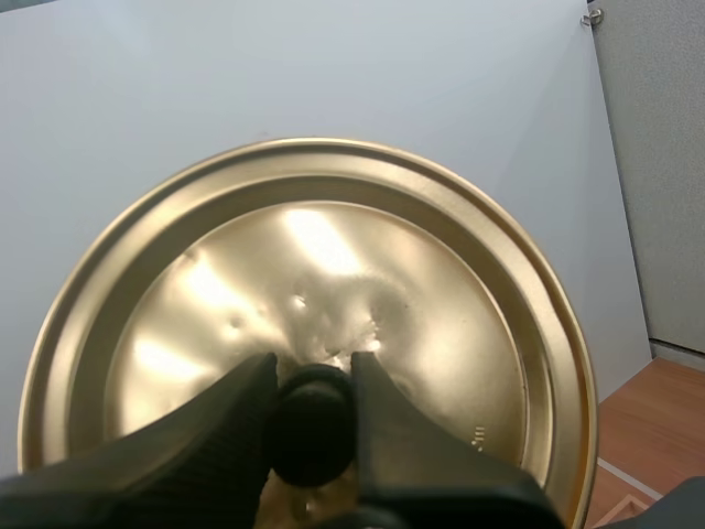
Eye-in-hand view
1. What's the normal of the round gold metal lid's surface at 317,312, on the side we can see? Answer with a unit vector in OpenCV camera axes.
[0.02, -0.10, -1.00]
